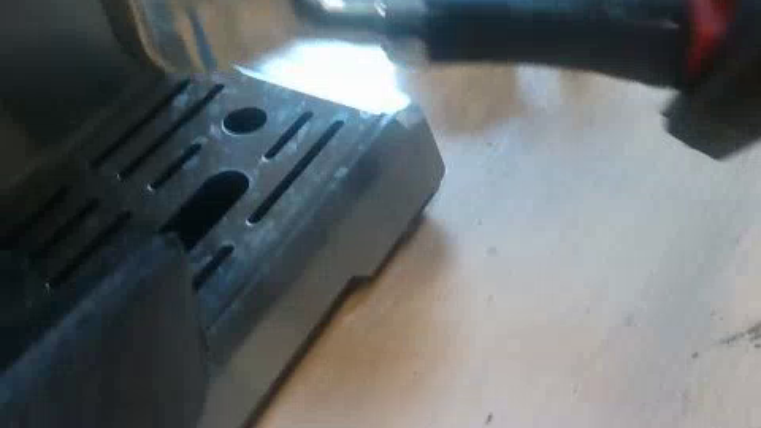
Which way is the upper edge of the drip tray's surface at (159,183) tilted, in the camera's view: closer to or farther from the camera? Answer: farther from the camera
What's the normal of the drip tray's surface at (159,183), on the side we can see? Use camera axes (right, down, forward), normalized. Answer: (-0.05, -0.68, -0.73)
